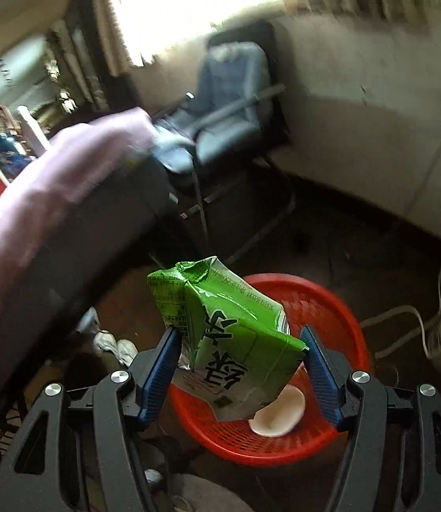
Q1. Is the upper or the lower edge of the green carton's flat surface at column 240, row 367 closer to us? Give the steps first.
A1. Normal (right, down, forward): (-0.19, 0.20, -0.96)
Result: Upper

